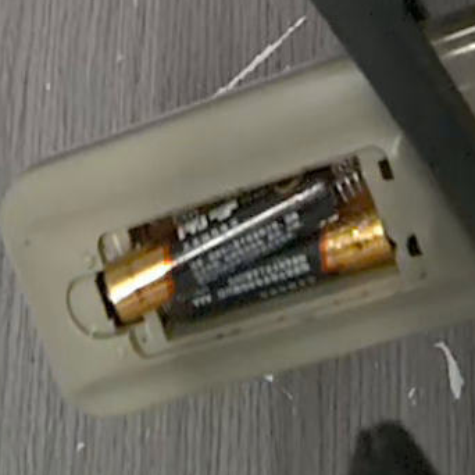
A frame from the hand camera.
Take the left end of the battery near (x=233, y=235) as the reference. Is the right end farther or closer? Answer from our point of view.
closer
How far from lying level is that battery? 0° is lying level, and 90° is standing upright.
22 degrees
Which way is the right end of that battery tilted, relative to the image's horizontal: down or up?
up
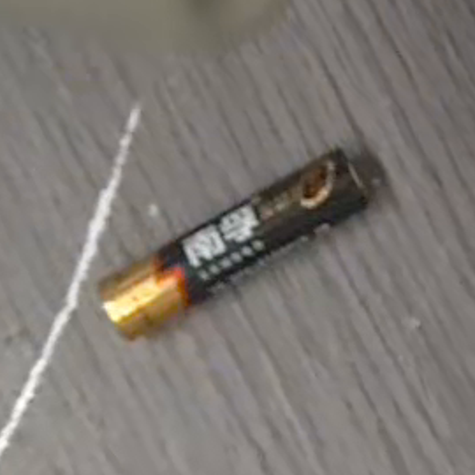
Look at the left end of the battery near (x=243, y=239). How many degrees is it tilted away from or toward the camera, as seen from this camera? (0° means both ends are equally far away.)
5 degrees away
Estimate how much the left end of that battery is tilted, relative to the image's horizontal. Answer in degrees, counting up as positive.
-30
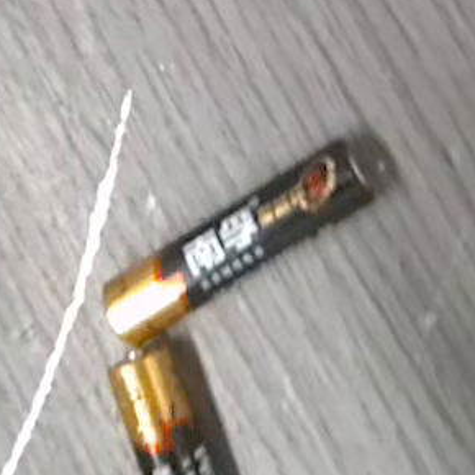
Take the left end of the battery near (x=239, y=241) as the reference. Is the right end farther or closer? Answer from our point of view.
closer
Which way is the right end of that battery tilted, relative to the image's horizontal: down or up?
up
